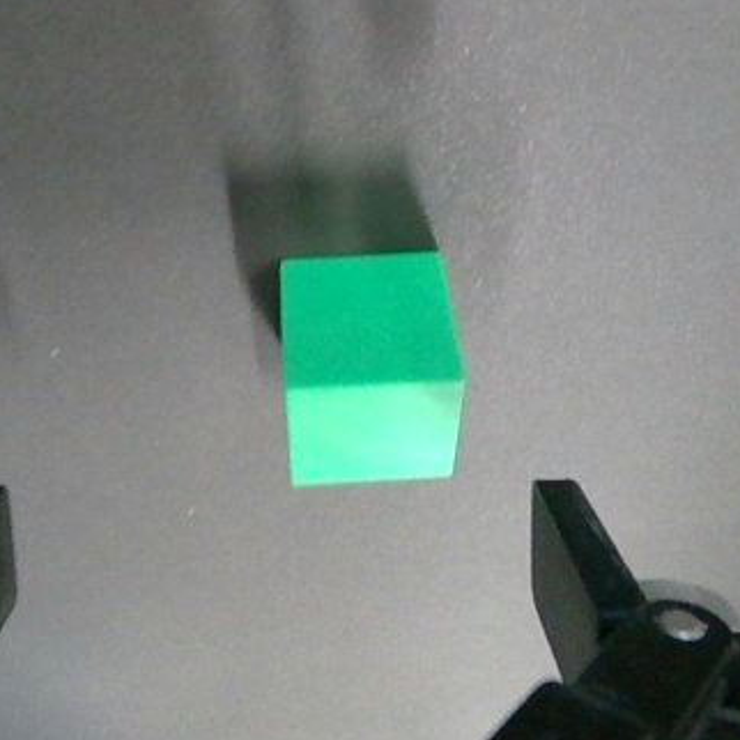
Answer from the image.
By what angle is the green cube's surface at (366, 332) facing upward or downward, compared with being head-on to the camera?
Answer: 37 degrees upward.
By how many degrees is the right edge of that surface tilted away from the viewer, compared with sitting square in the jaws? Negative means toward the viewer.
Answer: -1
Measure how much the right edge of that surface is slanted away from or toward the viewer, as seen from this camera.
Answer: 0 degrees.
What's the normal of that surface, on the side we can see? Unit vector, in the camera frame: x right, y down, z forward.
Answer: [0.00, -0.57, -0.82]
